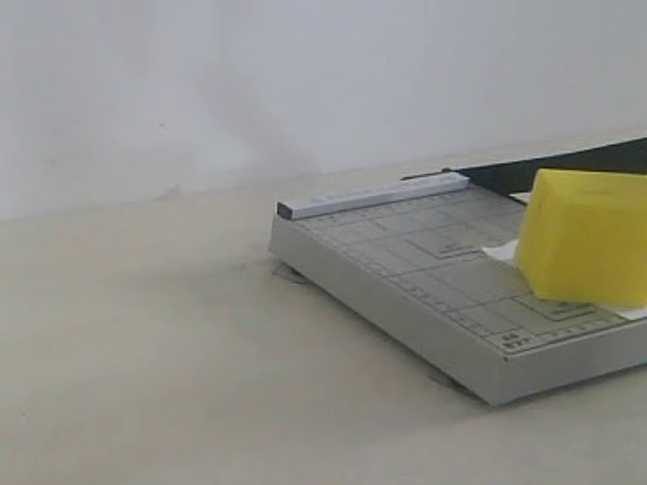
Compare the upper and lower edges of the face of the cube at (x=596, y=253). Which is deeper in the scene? lower
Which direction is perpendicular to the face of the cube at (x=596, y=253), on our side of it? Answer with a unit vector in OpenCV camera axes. [0.04, 0.39, -0.92]
